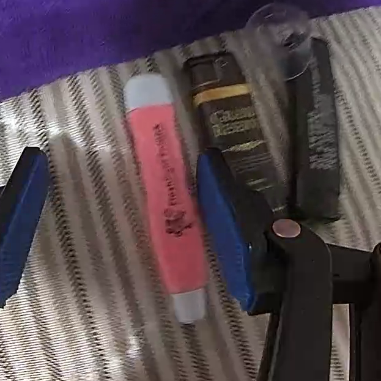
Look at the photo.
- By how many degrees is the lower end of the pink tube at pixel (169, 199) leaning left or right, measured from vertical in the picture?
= right by 12 degrees
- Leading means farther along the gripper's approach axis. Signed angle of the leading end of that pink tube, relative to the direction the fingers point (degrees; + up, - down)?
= 47
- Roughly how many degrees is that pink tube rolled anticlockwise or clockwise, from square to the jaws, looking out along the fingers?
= anticlockwise by 14 degrees
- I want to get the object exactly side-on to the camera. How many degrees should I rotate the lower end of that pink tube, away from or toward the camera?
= turn it away from the camera by 5 degrees
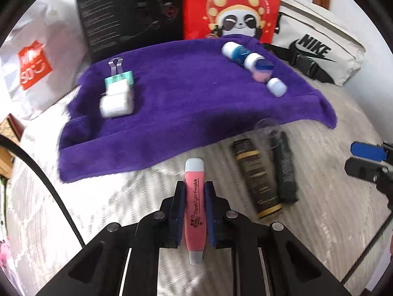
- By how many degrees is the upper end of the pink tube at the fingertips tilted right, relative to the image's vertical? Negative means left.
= -1
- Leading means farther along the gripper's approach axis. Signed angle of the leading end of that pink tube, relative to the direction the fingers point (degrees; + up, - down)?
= 46
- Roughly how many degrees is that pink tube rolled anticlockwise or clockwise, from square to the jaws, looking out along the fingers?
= anticlockwise by 1 degree
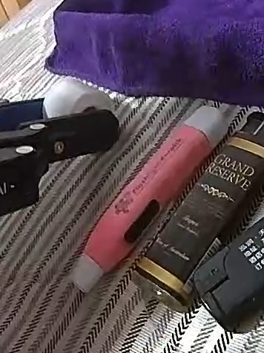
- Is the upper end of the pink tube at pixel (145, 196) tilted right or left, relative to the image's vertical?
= right
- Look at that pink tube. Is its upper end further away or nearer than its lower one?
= further away
